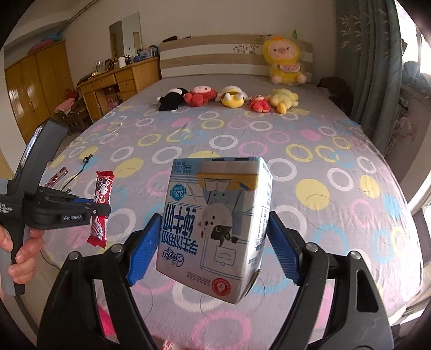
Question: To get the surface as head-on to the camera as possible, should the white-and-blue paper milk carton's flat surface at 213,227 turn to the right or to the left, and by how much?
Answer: Turn it right by 27 degrees.

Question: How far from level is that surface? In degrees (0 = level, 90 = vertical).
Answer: 36 degrees.

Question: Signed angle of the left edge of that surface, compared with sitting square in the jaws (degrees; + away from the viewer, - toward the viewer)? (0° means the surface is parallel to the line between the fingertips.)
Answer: 26

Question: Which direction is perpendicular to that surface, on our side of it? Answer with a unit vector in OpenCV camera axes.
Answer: (-0.44, -0.26, -0.86)

